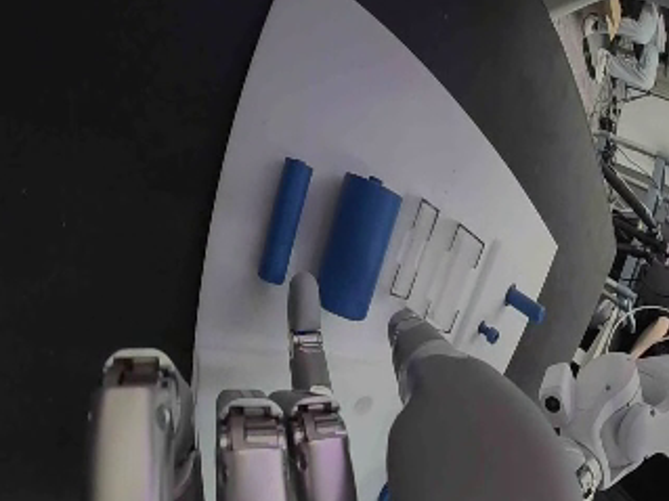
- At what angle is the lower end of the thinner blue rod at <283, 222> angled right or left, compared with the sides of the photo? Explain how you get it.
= Ends: lower <269, 283>; upper <300, 161>
Result: Left by 14°
